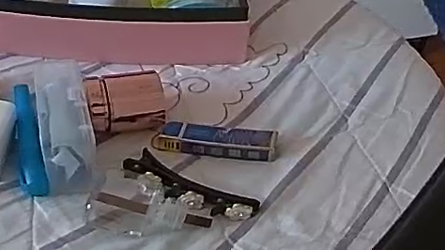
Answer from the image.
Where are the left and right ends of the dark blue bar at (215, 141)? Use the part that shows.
(155, 133) and (276, 147)
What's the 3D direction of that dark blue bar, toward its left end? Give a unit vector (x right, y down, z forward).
[-0.98, -0.16, 0.10]
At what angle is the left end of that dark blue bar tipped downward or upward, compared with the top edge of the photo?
7 degrees upward
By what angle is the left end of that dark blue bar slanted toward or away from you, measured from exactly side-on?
6 degrees away from me
